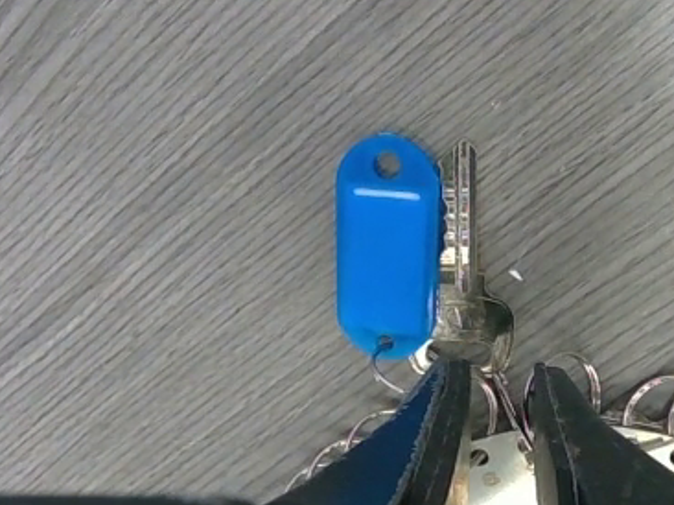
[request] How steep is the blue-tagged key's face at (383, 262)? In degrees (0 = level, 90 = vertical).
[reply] 2°
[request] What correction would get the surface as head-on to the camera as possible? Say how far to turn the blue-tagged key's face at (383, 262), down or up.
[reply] turn it up by 16°
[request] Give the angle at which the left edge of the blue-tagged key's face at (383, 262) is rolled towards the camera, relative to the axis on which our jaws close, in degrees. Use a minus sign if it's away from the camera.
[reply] -5
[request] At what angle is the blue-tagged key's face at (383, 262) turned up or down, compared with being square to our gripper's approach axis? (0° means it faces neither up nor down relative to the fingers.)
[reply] up by 32°
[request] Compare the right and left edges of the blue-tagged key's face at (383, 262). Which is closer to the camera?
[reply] right
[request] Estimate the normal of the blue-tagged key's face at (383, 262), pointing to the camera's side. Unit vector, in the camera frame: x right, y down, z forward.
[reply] x=-0.30, y=0.26, z=-0.92
